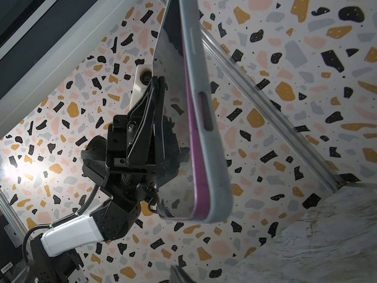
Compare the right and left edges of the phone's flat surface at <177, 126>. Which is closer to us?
right
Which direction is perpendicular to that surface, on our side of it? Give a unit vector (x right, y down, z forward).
(-0.93, -0.04, -0.36)
